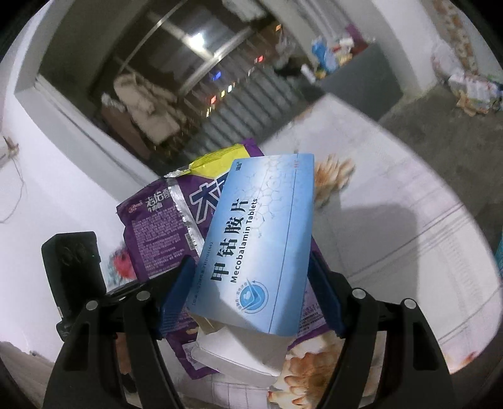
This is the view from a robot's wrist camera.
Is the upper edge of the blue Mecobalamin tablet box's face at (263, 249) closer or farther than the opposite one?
Farther

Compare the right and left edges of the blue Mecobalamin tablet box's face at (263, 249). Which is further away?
The left edge

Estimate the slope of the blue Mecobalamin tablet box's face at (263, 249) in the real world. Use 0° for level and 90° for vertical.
29 degrees

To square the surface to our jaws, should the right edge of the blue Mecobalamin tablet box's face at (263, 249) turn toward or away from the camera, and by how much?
Turn it 16 degrees away from the camera

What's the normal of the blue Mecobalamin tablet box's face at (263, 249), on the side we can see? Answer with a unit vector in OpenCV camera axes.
(-0.27, -0.56, -0.78)

